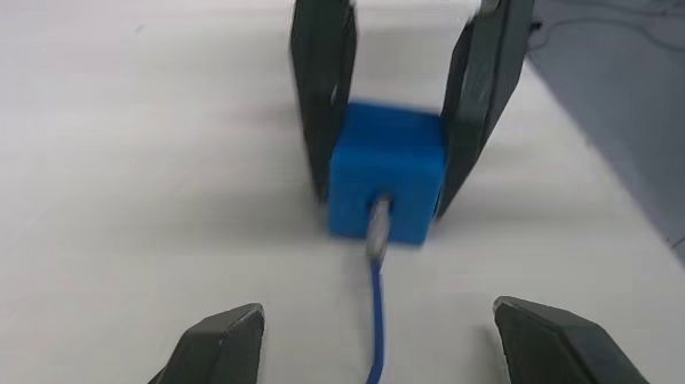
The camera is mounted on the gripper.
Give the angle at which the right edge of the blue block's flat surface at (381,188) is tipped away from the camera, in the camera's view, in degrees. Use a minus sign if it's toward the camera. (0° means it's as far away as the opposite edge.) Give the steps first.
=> Normal (right, down, forward): x=-0.15, y=0.52, z=-0.84
Result: -5
